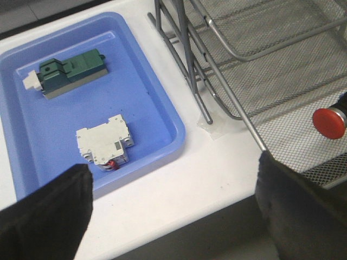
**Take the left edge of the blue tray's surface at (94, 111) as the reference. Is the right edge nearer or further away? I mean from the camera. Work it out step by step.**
Normal (right, down, forward): x=-0.08, y=-0.41, z=-0.91
Result: nearer

